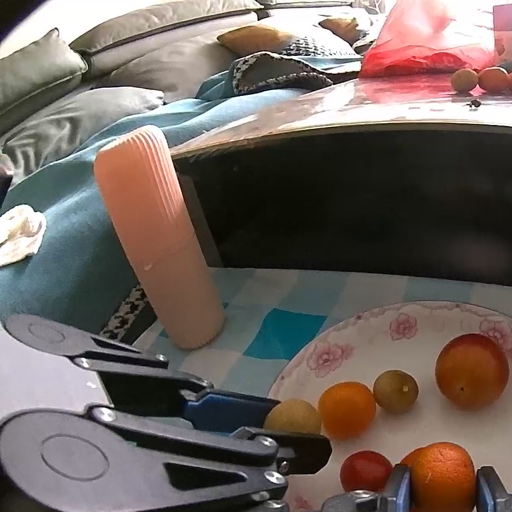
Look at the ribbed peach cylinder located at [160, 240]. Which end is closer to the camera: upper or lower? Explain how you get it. Ends: upper [126, 133]; lower [205, 344]
Axis, lower to upper (right, down, forward): [-0.27, -0.85, -0.46]
Result: upper
